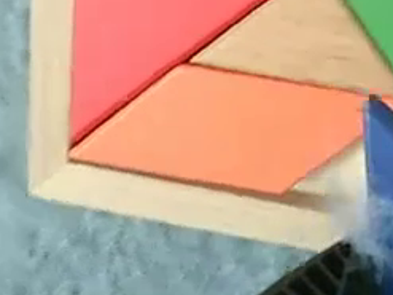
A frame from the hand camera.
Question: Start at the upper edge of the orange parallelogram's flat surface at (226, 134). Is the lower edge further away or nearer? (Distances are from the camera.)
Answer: further away

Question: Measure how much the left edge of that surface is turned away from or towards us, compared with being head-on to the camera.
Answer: away from us by 23°

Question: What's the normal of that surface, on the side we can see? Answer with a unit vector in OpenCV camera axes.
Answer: (-0.39, 0.41, -0.82)

